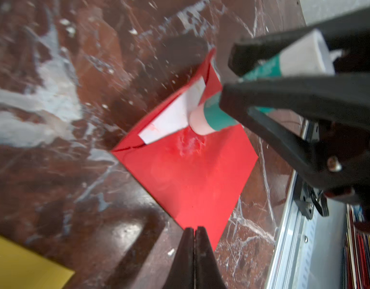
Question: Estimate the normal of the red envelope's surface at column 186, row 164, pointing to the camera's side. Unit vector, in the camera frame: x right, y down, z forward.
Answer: (0.60, -0.03, -0.80)

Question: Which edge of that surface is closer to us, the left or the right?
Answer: Left.

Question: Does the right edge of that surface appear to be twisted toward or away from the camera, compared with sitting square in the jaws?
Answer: Away.

